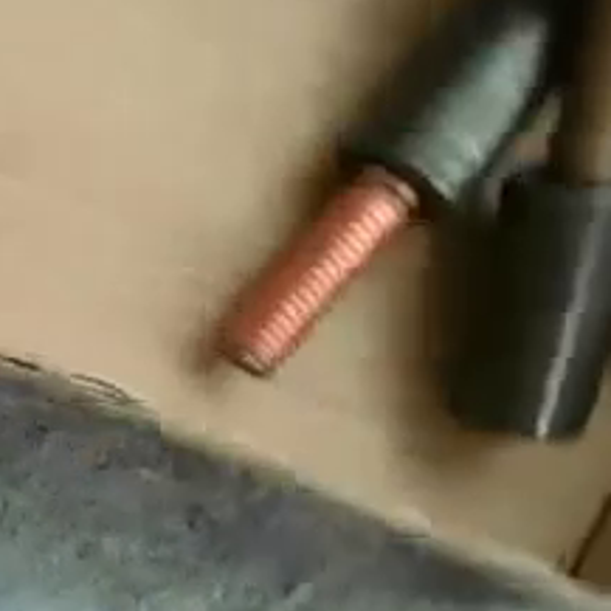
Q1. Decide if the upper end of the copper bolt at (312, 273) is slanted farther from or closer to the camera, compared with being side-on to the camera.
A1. Farther from the camera.

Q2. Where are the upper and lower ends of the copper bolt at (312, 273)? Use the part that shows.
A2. (398, 178) and (230, 361)

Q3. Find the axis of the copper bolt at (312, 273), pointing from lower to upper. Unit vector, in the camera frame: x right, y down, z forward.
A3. [0.56, -0.67, 0.49]

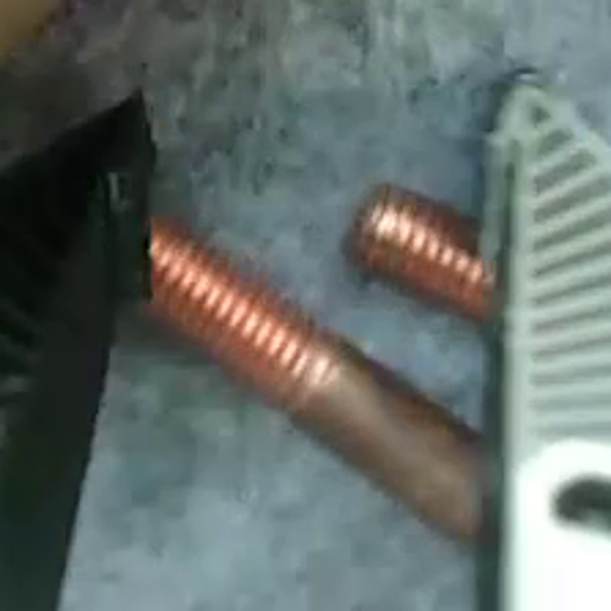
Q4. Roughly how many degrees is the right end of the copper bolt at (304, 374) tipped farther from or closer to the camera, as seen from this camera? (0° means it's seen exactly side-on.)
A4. Farther from the camera by 6°.

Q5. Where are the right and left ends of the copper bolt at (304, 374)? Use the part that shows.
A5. (491, 511) and (134, 248)

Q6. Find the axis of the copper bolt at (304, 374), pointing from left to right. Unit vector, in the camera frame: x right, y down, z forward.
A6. [0.82, 0.57, 0.07]

